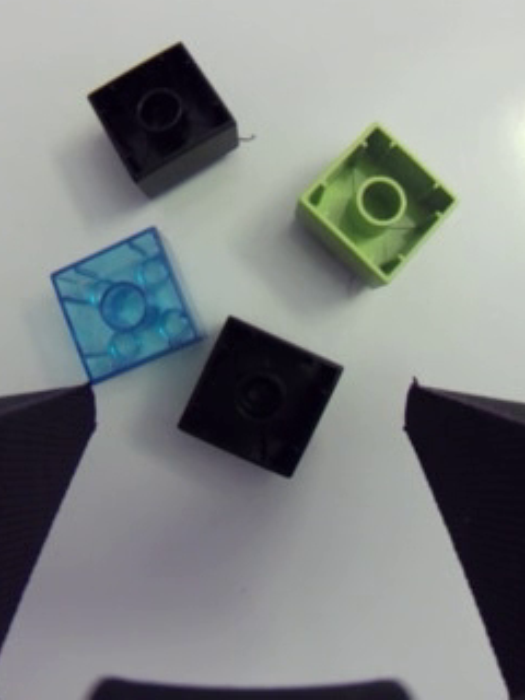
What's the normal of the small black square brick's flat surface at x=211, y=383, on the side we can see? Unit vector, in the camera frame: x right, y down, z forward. [0.04, -0.07, -1.00]
